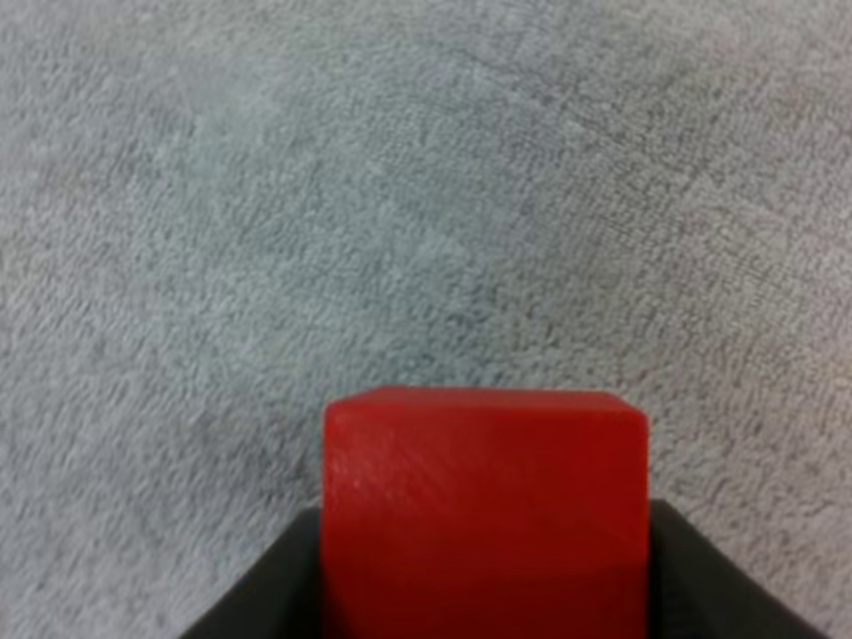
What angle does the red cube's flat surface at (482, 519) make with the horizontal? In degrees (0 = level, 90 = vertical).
9 degrees
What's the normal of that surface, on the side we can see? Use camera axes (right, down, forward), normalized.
[0.00, 0.00, -1.00]
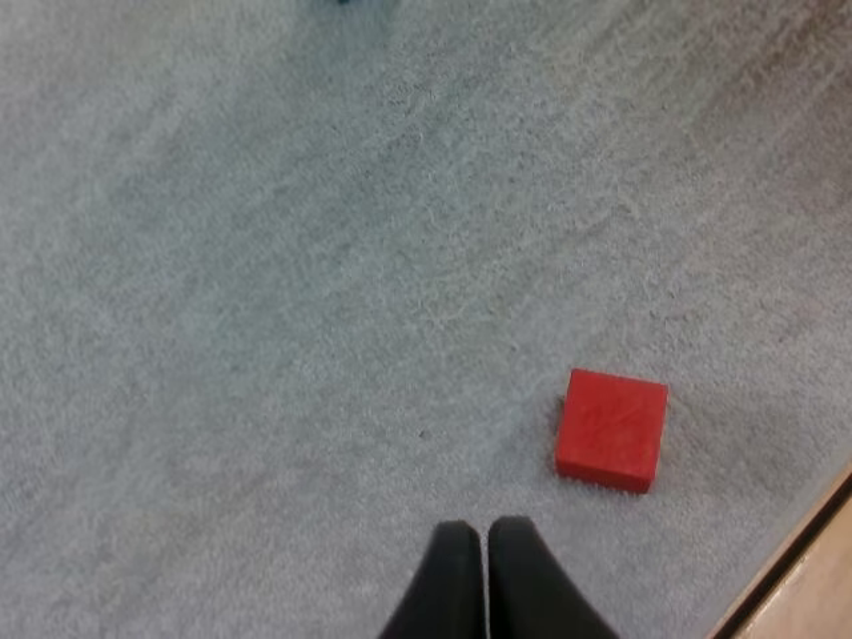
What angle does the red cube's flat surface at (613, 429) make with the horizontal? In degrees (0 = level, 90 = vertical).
2 degrees
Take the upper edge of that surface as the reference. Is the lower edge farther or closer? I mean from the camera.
closer
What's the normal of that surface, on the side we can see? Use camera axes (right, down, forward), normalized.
[-0.19, -0.31, -0.93]
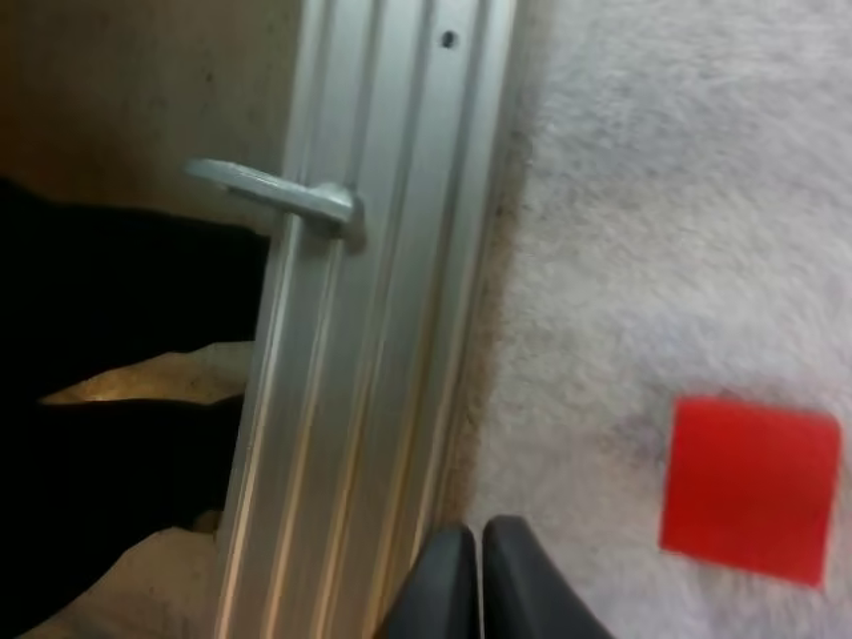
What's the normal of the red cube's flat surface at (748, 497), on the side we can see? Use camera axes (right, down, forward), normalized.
[-0.37, -0.07, -0.93]
